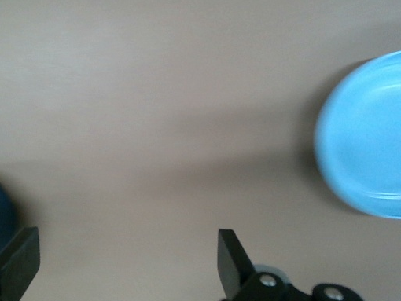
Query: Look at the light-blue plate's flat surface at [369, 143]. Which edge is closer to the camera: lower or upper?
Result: upper
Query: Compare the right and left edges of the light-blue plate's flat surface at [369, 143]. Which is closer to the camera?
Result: left
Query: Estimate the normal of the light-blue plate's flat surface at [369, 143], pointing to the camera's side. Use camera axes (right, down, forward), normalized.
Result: (0.09, 0.20, -0.98)
